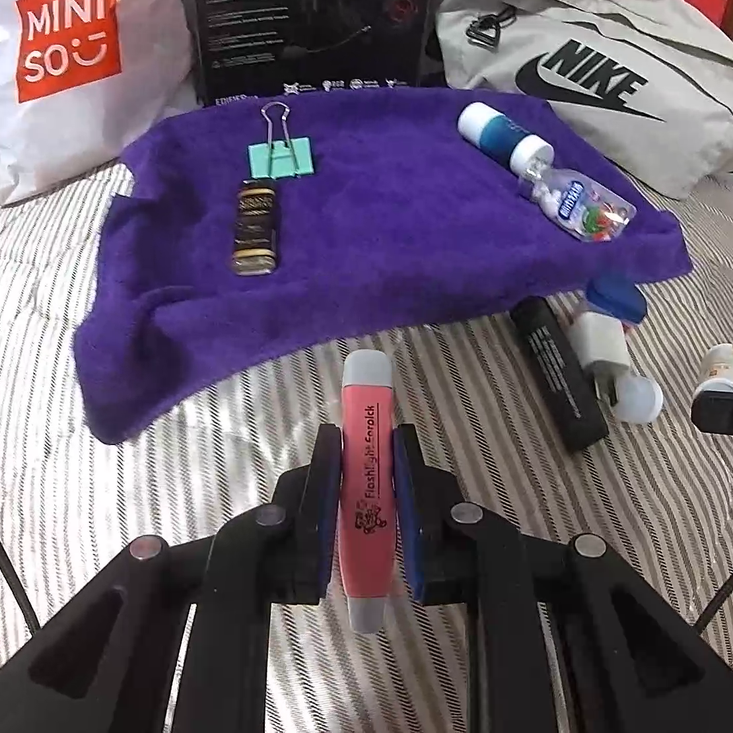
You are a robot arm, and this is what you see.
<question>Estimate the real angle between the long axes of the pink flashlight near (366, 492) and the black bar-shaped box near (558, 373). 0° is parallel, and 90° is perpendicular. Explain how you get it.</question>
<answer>Ends: upper (365, 349); lower (367, 633)
Axis, lower to upper (right, down, forward): (-0.01, -0.92, 0.39)
Other ends: upper (525, 300); lower (588, 447)
Other axis, lower to upper: (-0.18, -0.86, 0.47)
Result: 12 deg</answer>
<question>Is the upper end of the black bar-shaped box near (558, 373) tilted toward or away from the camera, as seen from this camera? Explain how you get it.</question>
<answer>Ends: upper (525, 300); lower (588, 447)
Axis, lower to upper (right, down, forward): (-0.18, -0.86, 0.47)
Result: away</answer>
